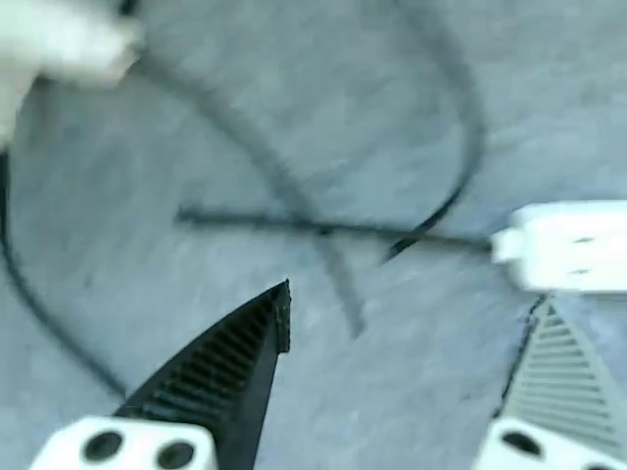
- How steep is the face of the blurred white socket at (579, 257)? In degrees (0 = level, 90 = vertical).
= 2 degrees
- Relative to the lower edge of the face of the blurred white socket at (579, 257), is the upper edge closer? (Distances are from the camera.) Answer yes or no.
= Yes
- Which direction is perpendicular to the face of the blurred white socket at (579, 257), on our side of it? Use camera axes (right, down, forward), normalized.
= x=-0.12, y=0.29, z=-0.95
